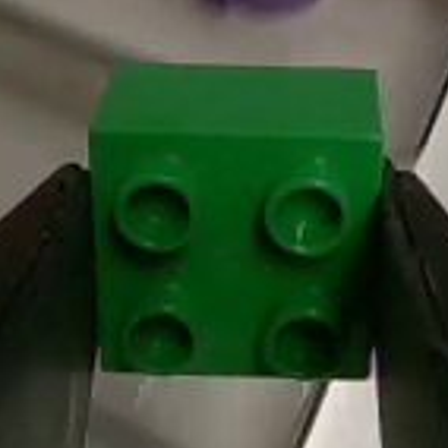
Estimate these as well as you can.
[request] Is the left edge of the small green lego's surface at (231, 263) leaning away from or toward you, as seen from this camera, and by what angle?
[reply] Away from me by 4°.
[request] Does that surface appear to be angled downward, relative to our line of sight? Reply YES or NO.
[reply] YES
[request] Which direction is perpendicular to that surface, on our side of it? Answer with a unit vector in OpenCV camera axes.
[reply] (-0.07, 0.46, -0.89)
